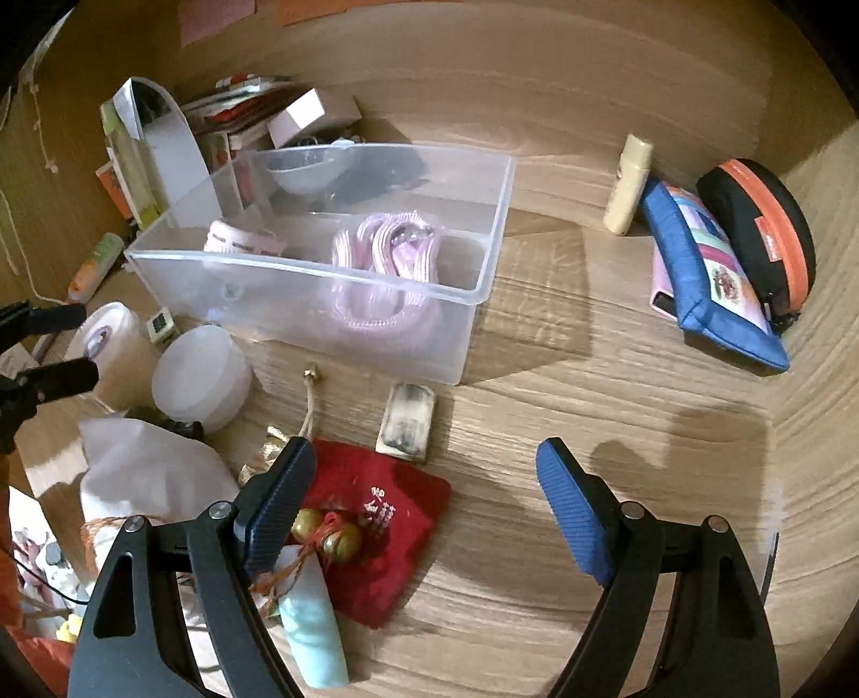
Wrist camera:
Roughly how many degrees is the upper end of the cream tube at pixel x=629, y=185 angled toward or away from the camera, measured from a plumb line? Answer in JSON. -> {"direction": "toward", "degrees": 1}
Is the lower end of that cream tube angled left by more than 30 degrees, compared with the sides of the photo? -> no
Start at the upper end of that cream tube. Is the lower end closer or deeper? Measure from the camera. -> deeper
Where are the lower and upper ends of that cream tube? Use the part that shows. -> x=614, y=232 and x=642, y=138
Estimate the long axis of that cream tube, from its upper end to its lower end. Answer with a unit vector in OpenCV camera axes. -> (0.04, 0.58, 0.81)
